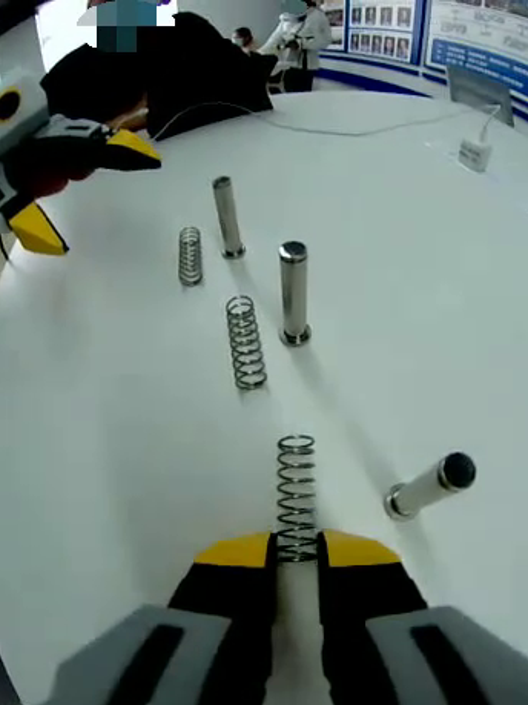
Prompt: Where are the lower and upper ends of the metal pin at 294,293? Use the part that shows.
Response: 295,344 and 292,241

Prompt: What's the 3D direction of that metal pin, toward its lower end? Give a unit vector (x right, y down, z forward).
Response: [0.10, 0.56, 0.82]

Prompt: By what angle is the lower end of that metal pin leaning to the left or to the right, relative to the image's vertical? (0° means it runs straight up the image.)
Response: 1 deg right

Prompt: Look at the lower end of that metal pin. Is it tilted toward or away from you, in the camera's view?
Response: away

